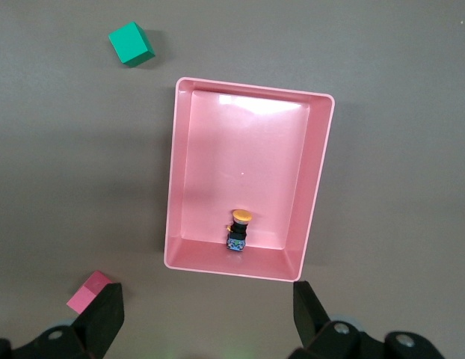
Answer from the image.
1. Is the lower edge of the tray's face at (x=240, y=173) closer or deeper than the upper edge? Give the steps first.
Normal (right, down, forward): x=-0.01, y=0.24, z=-0.97
Result: Deeper
